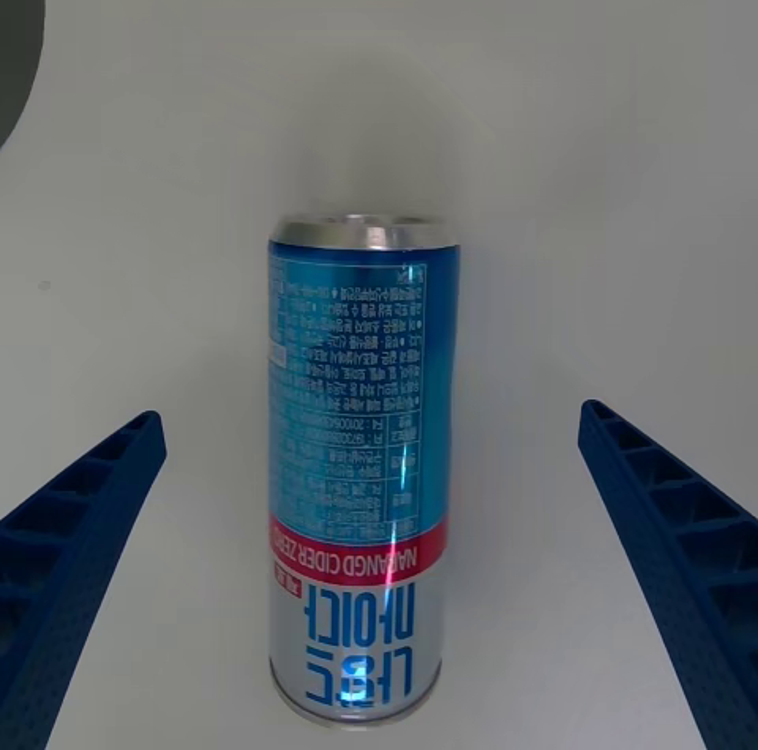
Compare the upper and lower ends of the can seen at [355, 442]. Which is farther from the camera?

The lower end.

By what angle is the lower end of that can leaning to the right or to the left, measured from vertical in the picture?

1 degree to the left.

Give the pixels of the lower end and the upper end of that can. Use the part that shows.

[350, 724] and [359, 215]

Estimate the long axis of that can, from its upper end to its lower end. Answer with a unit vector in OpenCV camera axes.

[-0.02, 0.95, 0.31]

